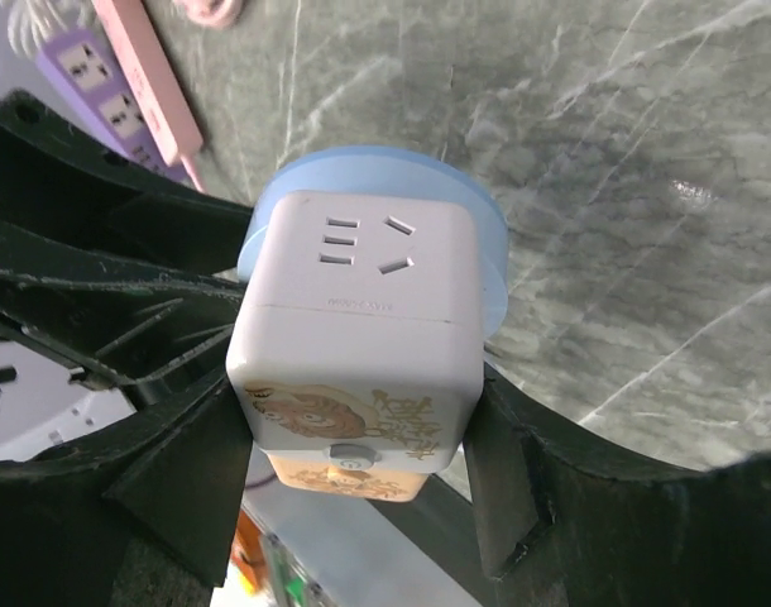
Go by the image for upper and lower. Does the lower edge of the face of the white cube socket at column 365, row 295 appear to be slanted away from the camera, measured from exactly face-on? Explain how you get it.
Normal (right, down, forward): x=0.05, y=-0.61, z=-0.79
Result: No

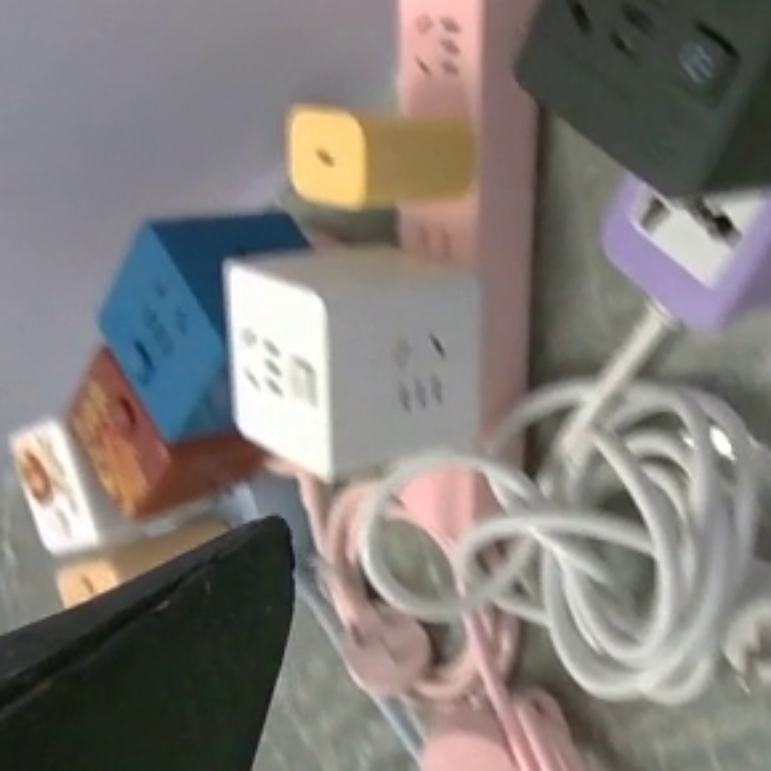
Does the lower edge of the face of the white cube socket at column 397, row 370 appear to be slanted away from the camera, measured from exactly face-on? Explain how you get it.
Normal (right, down, forward): x=0.53, y=0.22, z=-0.82
Result: Yes

